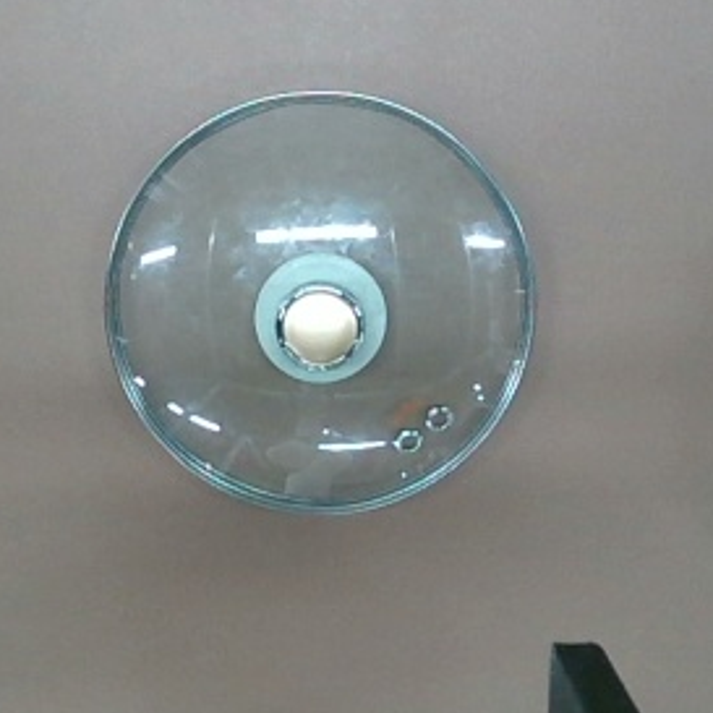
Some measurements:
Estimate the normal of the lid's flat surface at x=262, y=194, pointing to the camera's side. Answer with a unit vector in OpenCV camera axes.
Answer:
(0.02, 0.20, -0.98)
